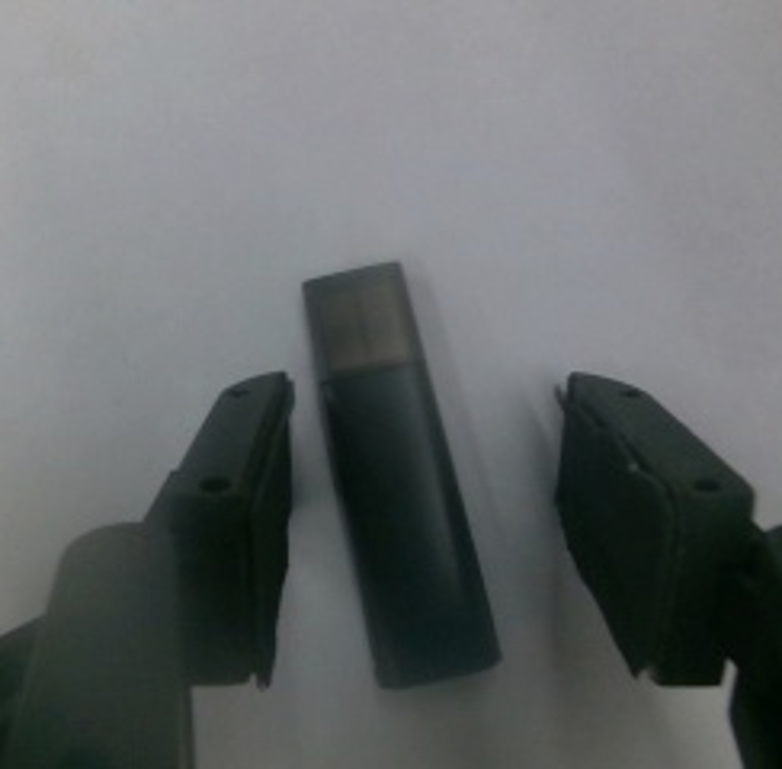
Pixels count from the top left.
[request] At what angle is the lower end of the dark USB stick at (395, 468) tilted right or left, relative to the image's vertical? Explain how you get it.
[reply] Ends: lower (440, 678); upper (353, 271)
Result: 12 degrees right
